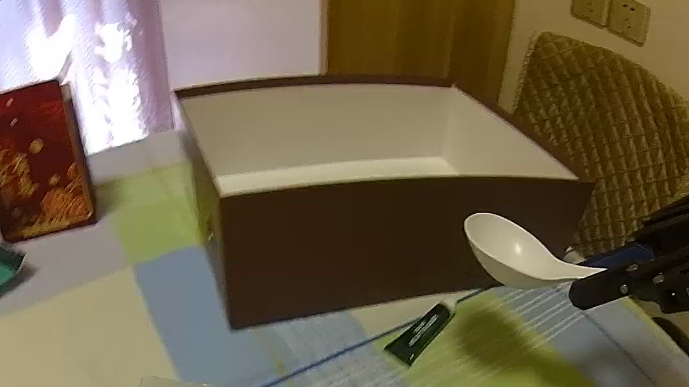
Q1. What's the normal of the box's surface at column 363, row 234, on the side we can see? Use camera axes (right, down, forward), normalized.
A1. x=0.38, y=0.50, z=-0.78

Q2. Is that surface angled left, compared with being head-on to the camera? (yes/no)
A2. no

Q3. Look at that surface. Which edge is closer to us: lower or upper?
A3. the upper edge

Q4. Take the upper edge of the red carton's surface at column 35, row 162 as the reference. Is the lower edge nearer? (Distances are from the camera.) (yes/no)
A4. no

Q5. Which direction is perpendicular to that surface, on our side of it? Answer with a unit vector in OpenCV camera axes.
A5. x=0.37, y=0.48, z=-0.79

